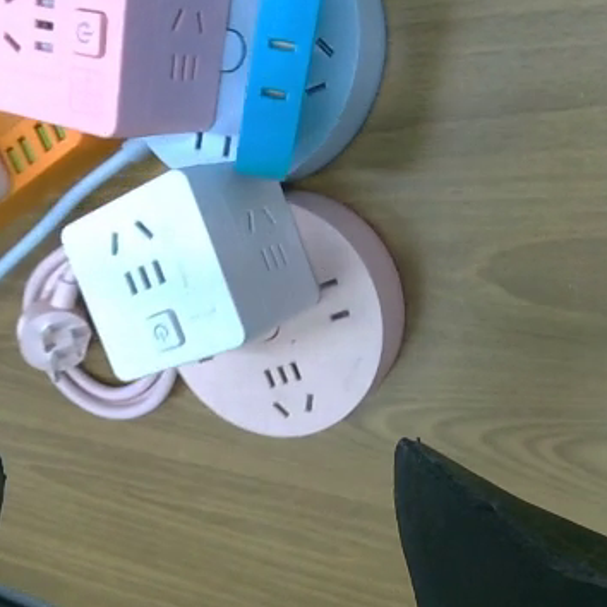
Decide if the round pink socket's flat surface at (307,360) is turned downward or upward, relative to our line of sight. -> downward
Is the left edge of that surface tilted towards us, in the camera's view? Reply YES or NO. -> NO
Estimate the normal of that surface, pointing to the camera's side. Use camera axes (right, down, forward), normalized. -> [-0.41, 0.25, -0.88]
